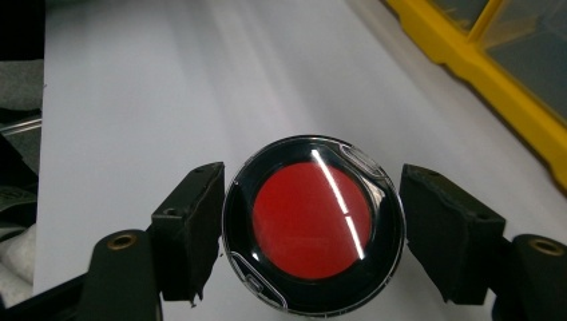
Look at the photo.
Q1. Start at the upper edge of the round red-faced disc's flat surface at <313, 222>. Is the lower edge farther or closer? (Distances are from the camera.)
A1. closer

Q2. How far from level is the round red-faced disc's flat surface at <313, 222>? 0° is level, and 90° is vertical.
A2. 7°

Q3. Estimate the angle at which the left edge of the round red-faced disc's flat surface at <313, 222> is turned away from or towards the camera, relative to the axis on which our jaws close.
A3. 1° away

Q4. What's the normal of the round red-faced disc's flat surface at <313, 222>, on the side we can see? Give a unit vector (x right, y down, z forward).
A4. x=-0.01, y=-0.38, z=-0.92

